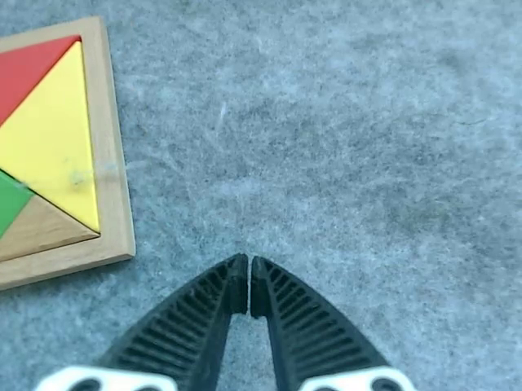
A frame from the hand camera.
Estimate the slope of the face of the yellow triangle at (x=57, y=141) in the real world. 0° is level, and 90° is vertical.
2 deg
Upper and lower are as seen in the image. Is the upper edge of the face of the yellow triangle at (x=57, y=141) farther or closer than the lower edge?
farther
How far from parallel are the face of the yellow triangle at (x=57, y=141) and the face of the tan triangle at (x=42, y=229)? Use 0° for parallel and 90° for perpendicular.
2 deg
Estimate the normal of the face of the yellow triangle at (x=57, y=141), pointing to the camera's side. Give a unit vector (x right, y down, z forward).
(-0.06, -0.29, -0.95)
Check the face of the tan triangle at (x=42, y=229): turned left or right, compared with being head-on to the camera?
left
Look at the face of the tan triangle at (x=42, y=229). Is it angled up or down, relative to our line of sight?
up
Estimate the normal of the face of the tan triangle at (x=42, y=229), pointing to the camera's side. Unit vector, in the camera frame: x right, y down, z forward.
(-0.09, -0.27, -0.96)
